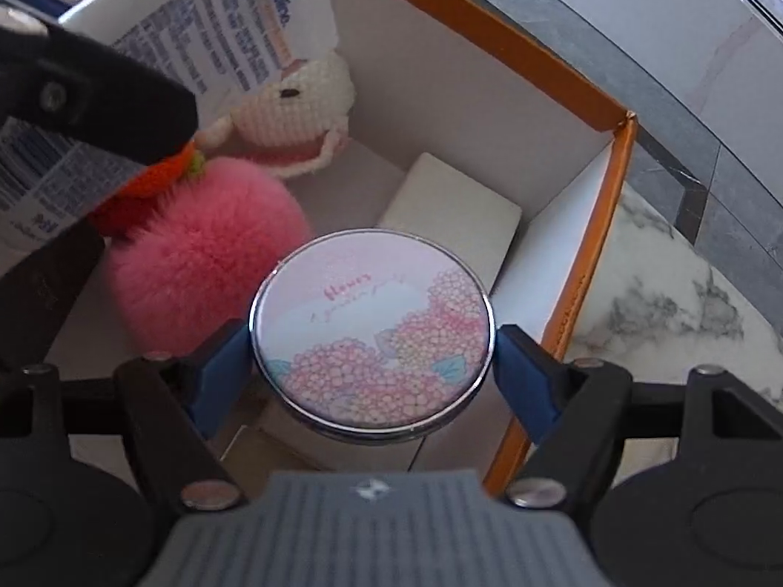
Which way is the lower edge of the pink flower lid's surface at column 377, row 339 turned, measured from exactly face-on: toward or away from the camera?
Toward.
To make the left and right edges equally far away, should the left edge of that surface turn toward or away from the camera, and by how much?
Turn it 1° away from the camera.
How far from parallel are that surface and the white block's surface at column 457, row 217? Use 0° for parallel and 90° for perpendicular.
17°.
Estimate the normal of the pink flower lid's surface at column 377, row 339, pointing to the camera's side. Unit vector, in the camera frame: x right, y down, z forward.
x=0.04, y=-0.52, z=-0.85
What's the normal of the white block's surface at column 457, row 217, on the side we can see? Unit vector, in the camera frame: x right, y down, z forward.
x=0.22, y=-0.29, z=-0.93
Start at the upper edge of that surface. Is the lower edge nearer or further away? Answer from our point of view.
Nearer.
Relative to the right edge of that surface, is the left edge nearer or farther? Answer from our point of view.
Nearer.
